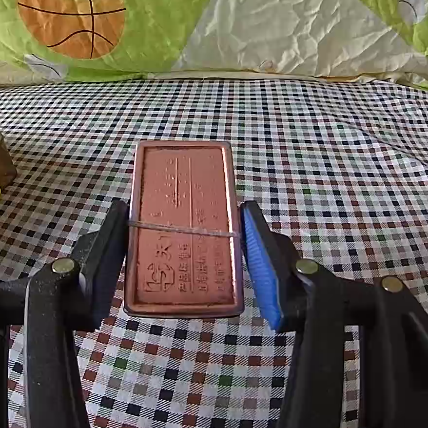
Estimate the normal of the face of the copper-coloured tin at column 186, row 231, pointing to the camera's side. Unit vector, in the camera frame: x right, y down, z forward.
x=0.07, y=-0.35, z=-0.93

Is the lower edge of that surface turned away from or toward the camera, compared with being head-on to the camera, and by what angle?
Toward the camera by 17 degrees

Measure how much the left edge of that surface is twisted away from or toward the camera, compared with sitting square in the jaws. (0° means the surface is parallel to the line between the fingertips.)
Away from the camera by 2 degrees

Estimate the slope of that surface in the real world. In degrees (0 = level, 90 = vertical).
21 degrees

